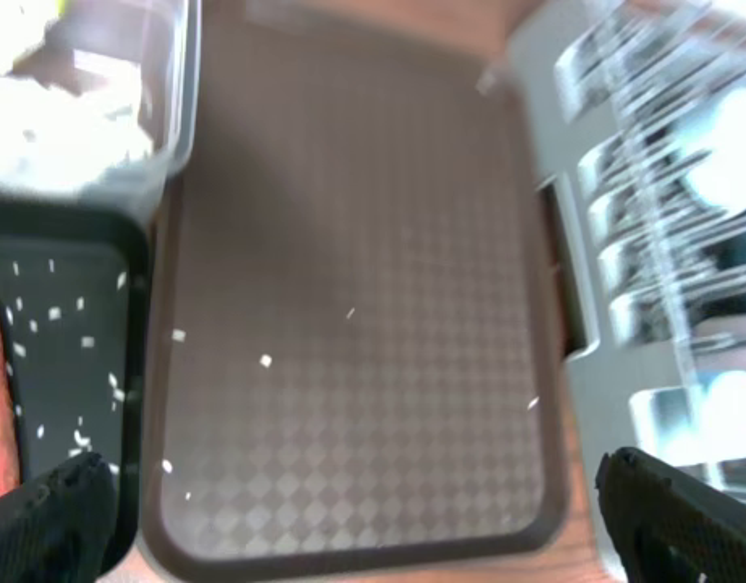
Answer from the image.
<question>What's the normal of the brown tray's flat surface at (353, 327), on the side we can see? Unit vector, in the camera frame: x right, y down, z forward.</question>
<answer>[0.42, -0.26, -0.87]</answer>
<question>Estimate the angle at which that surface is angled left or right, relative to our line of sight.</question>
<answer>right by 23 deg</answer>
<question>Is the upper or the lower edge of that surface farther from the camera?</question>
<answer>upper</answer>
